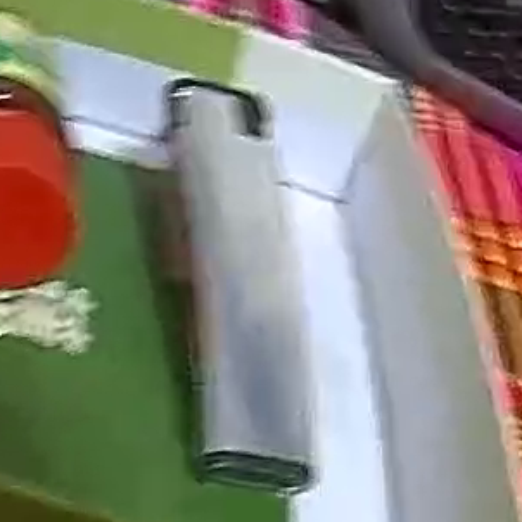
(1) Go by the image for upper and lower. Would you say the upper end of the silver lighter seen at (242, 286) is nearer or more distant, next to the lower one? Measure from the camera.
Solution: more distant
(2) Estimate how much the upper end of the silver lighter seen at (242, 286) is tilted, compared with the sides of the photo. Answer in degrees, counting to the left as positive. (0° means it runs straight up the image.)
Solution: 8
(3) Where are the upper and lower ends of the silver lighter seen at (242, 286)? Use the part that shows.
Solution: (204, 77) and (261, 498)
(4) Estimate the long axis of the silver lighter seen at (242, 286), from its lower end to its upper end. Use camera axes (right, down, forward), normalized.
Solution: (-0.12, -0.85, 0.52)
